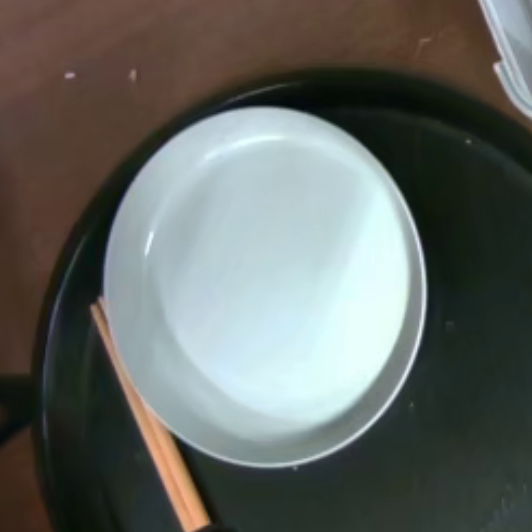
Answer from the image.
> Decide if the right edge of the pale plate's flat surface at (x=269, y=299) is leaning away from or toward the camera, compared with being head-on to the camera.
toward the camera
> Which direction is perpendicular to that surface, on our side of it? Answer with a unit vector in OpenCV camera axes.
x=-0.57, y=-0.02, z=-0.82
